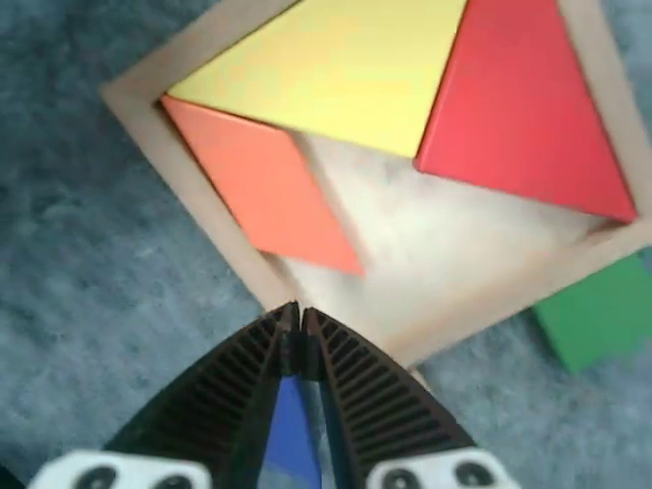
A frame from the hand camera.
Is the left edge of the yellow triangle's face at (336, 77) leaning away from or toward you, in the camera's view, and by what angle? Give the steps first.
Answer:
Normal (right, down, forward): x=0.01, y=0.36, z=-0.93
Result: 2° toward.
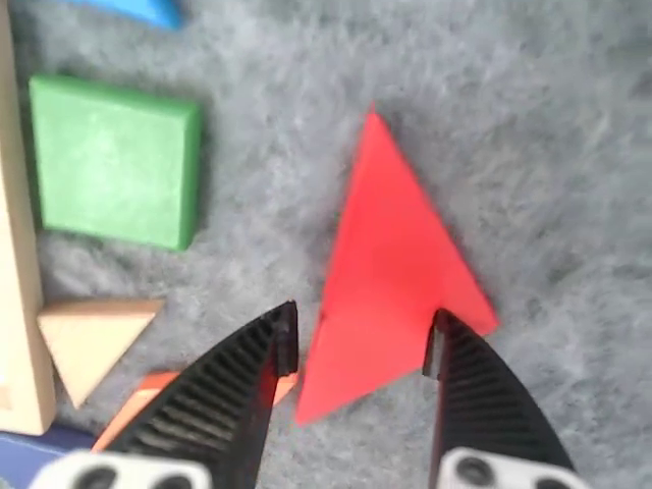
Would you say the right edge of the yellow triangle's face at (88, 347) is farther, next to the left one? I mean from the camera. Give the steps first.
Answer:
Normal (right, down, forward): x=-0.08, y=0.42, z=-0.90
Result: No.
